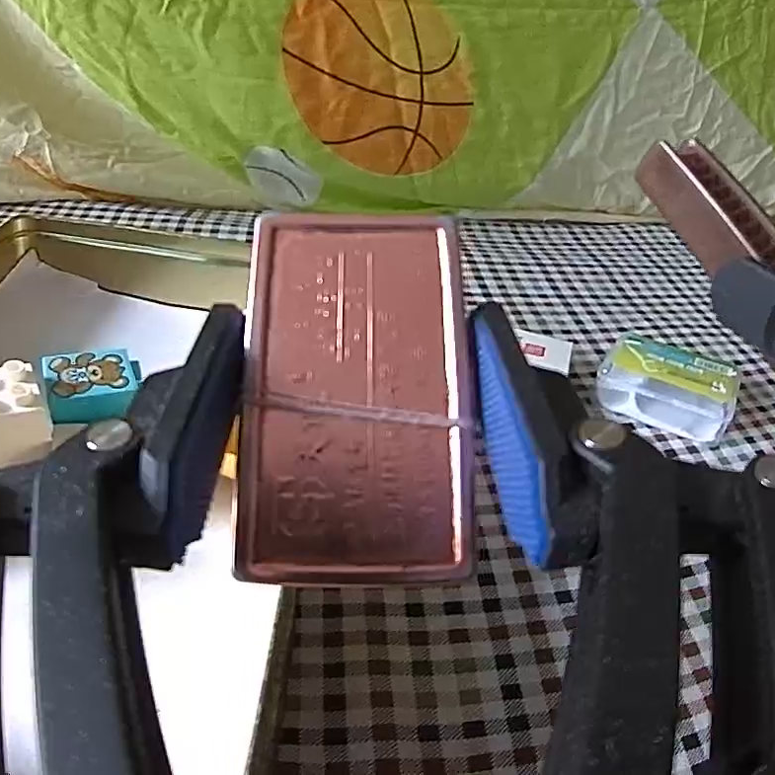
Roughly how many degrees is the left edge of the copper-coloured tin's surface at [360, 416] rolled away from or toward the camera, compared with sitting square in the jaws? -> away by 2°
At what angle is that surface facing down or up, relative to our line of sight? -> up by 13°
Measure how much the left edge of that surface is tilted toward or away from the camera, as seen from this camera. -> 0°
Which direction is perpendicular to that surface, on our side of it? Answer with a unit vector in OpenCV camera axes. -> [0.04, -0.27, -0.96]
